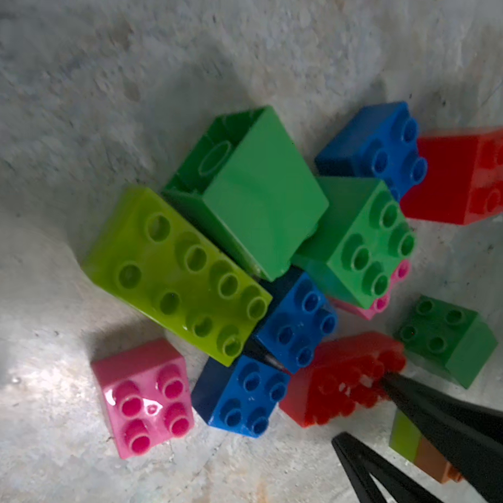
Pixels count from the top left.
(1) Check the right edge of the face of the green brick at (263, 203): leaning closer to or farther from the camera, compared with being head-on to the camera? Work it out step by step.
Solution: Normal (right, down, forward): x=0.58, y=0.18, z=-0.80
Result: Farther from the camera
